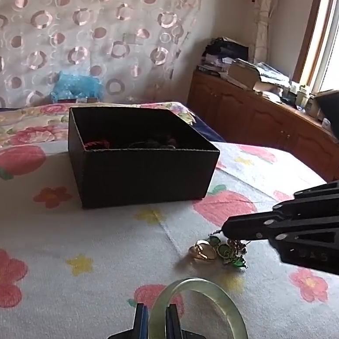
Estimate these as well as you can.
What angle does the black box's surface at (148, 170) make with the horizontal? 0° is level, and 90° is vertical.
90 degrees
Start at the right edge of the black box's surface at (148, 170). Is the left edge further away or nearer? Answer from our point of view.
nearer
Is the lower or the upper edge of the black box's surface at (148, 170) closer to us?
upper
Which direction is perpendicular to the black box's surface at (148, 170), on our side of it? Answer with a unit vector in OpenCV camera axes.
(0.39, 0.50, -0.77)
